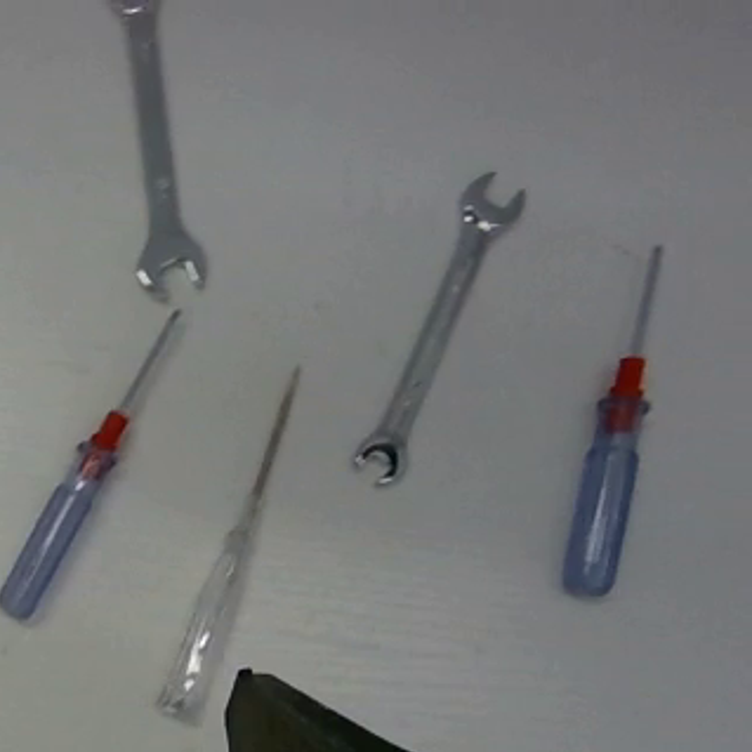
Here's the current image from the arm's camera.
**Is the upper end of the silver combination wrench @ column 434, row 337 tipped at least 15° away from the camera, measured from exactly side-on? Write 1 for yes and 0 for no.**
1

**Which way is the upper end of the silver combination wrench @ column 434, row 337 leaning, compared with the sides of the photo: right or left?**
right

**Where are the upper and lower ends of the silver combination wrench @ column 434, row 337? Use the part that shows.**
column 504, row 175 and column 371, row 482

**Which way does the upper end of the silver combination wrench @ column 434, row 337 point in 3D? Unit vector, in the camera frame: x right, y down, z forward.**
(0.34, -0.88, 0.34)

